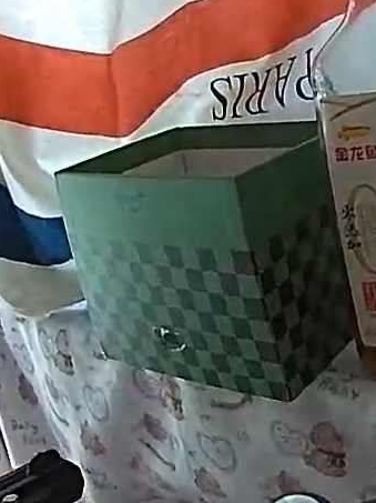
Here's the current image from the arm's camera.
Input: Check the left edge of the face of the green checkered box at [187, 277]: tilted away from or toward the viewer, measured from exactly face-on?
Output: Away from the viewer.
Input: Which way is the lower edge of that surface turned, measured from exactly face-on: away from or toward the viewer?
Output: Away from the viewer.
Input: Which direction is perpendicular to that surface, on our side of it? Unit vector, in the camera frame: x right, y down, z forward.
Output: [-0.66, 0.39, -0.65]
